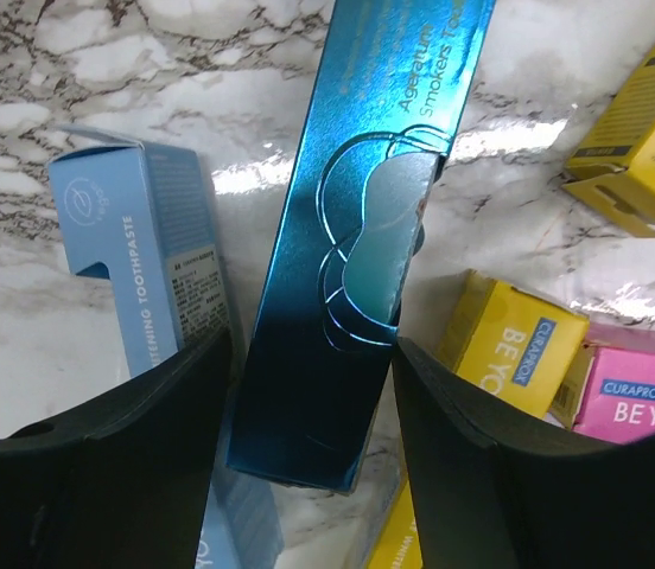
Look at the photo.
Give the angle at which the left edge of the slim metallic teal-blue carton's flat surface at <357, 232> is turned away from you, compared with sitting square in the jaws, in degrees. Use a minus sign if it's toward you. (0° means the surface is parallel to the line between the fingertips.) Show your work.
Normal (right, down, forward): (-0.01, 0.14, -0.99)
Line between the fingertips: (1.00, 0.00, 0.00)
Result: 1

